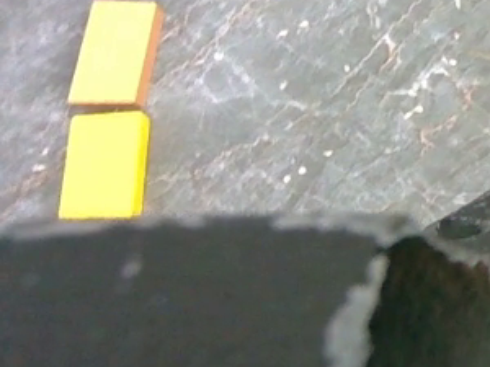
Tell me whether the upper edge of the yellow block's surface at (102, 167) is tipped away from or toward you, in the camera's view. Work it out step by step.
Normal (right, down, forward): x=-0.13, y=-0.18, z=-0.98
Result: away
